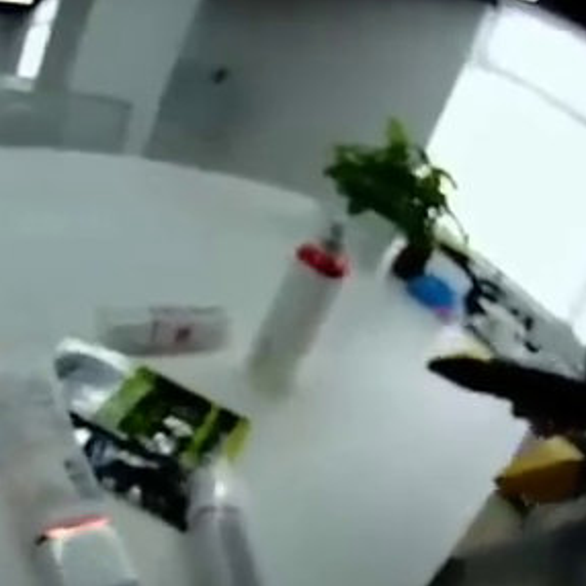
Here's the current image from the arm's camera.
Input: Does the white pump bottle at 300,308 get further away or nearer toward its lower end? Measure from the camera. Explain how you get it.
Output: Ends: lower 258,392; upper 338,224
Axis, upper to lower (right, down, forward): (-0.41, 0.87, 0.27)
Result: Further away
